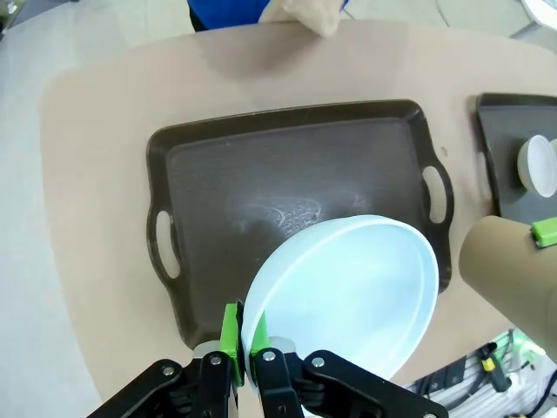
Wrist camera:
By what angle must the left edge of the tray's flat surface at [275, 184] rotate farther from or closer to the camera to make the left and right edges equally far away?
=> turn it farther from the camera by 8 degrees
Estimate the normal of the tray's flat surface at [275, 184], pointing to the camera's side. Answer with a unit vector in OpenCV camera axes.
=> [0.14, -0.04, -0.99]
